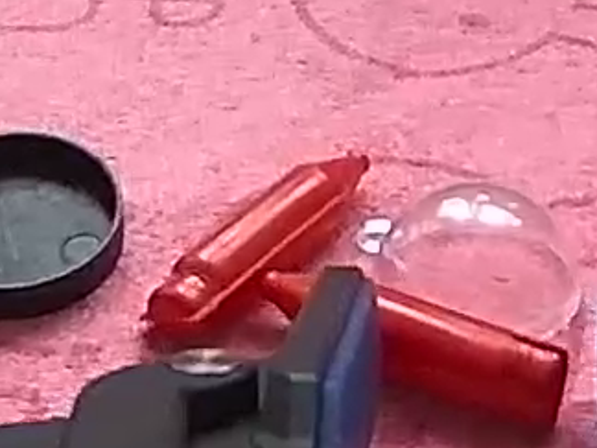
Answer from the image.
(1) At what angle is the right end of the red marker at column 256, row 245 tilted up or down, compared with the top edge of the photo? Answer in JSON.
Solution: {"direction": "up", "degrees": 39}
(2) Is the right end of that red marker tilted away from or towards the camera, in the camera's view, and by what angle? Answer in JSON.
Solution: {"direction": "away", "degrees": 34}
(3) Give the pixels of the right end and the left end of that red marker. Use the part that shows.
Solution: column 365, row 156 and column 147, row 333
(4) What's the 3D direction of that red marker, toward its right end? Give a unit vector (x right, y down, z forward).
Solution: x=0.63, y=-0.52, z=0.58
